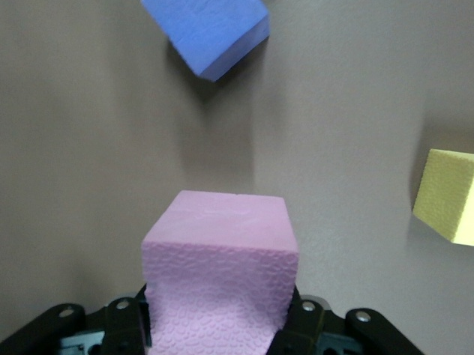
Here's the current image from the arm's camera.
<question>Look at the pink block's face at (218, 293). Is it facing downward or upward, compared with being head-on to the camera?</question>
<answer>down</answer>
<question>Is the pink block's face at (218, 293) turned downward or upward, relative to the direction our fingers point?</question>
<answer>down</answer>
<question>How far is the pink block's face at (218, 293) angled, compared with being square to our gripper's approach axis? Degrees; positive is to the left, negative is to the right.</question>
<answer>1</answer>
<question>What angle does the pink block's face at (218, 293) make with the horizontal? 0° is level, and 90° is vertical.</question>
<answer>4°</answer>
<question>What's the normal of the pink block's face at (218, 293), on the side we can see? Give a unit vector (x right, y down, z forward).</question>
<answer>(-0.04, 0.24, -0.97)</answer>
